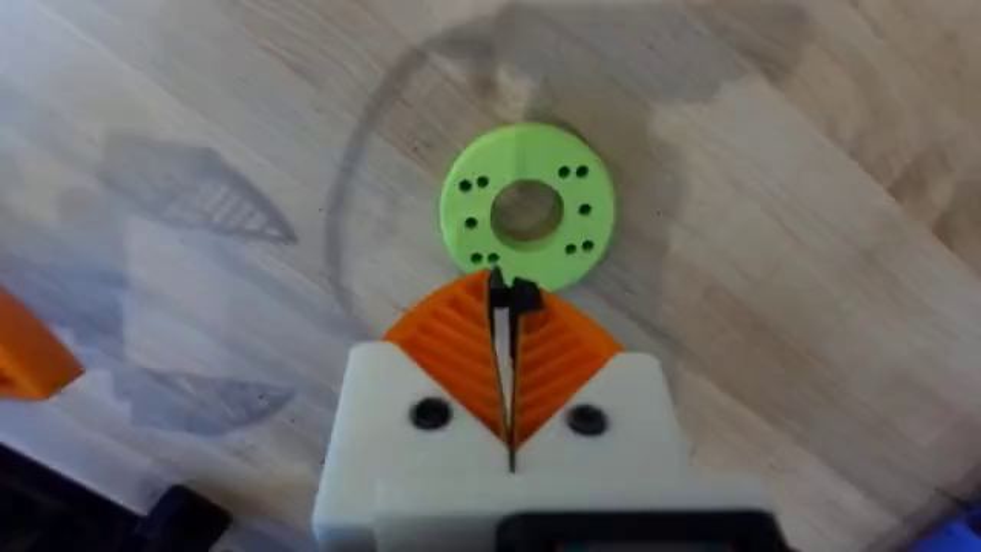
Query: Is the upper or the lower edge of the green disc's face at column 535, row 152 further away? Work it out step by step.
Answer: Normal (right, down, forward): [-0.03, 0.38, -0.93]
Result: Lower.
